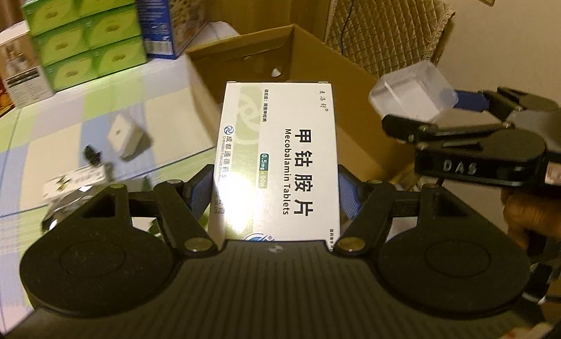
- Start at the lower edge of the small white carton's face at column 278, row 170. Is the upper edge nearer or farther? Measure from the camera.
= Farther
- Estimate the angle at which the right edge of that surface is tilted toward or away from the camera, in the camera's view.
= Toward the camera by 1 degree
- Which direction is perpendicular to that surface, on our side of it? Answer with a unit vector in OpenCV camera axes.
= x=-0.02, y=-0.29, z=-0.96
